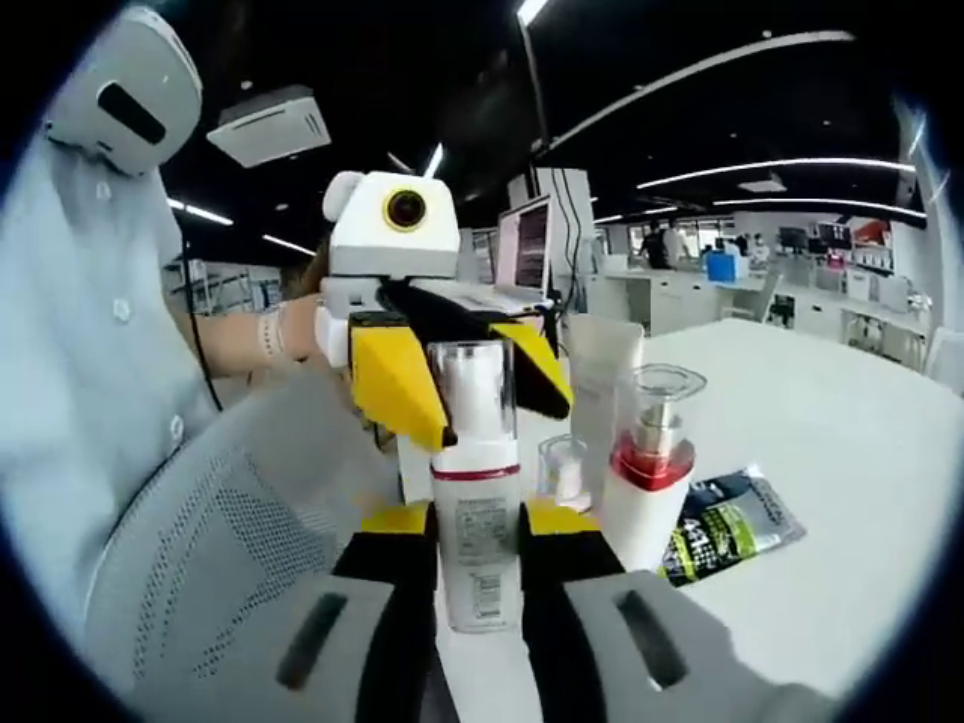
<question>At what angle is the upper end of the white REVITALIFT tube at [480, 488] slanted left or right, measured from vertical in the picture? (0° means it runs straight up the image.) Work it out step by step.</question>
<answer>Ends: upper [480, 341]; lower [479, 632]
Result: 0°</answer>
